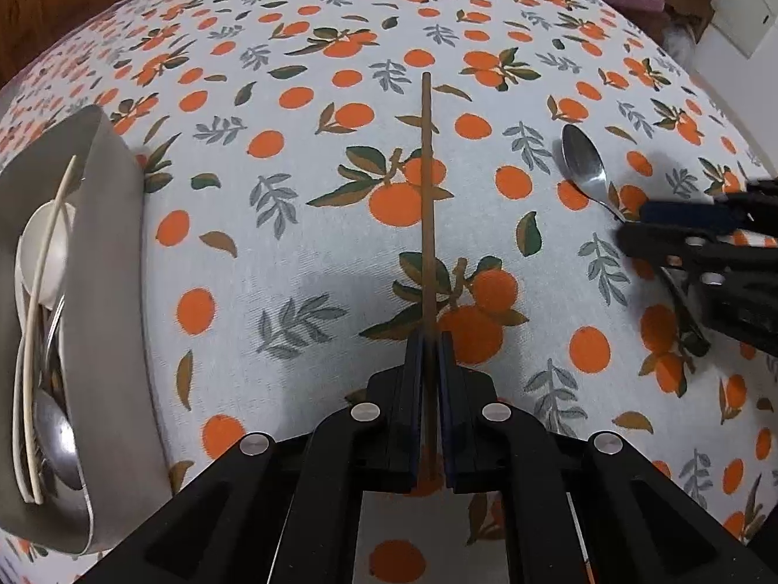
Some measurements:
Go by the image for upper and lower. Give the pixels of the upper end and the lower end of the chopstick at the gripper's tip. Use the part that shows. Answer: (425, 72) and (432, 479)
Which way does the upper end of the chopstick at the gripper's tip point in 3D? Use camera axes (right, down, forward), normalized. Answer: [0.03, -0.92, 0.40]
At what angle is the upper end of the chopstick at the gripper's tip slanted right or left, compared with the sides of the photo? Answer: 1° left
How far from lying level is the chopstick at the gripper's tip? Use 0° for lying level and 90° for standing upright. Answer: 4°
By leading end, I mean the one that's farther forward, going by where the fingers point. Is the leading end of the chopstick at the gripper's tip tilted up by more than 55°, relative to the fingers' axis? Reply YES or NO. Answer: NO
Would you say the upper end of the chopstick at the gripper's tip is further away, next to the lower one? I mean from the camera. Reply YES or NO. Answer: YES
